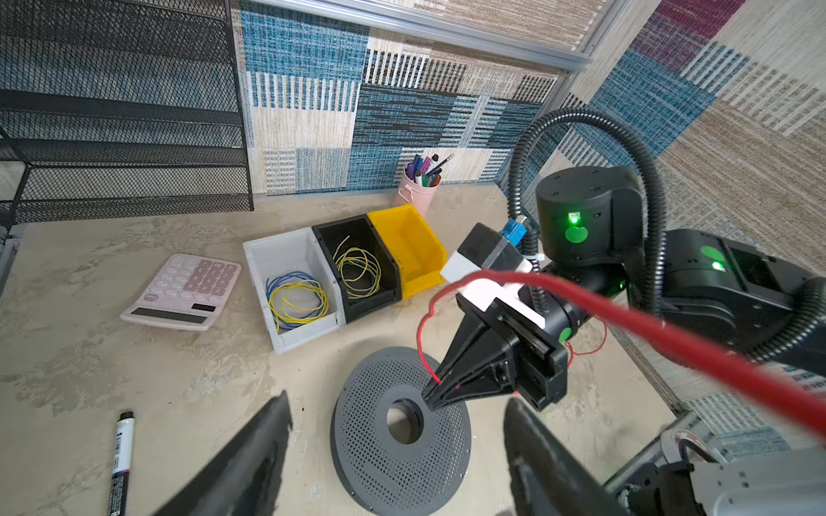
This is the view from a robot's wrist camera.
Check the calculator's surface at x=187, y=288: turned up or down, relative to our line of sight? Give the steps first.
Normal (right, down, forward): [0.29, -0.71, -0.64]
Result: Up
